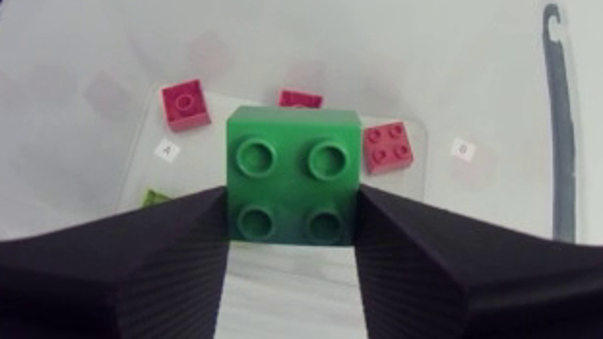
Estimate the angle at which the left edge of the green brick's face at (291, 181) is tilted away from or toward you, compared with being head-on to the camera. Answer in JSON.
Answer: {"direction": "away", "degrees": 2}
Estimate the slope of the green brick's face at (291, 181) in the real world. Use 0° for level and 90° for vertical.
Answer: 33°
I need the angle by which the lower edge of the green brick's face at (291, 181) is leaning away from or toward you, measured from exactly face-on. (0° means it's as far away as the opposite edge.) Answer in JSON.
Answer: {"direction": "away", "degrees": 18}
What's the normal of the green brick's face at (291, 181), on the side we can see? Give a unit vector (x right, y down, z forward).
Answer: (0.00, 0.28, -0.96)
